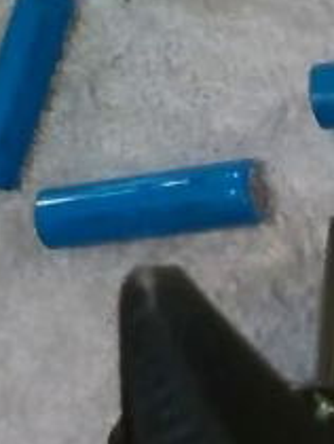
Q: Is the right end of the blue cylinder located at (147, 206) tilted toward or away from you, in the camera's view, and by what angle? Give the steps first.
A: Ends: right (261, 188); left (35, 224)
Axis, left to right (right, down, forward): x=0.92, y=-0.16, z=-0.35
Result: 21° toward me
